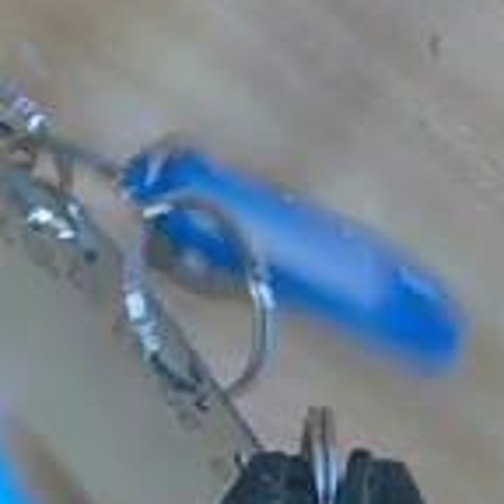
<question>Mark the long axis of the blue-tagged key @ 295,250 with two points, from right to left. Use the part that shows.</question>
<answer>463,339 and 126,161</answer>
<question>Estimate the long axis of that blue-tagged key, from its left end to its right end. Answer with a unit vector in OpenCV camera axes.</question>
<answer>[0.87, 0.46, -0.15]</answer>
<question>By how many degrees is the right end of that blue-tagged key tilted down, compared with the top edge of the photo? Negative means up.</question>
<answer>28</answer>
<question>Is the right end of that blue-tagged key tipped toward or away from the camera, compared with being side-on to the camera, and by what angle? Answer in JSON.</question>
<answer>{"direction": "toward", "degrees": 8}</answer>
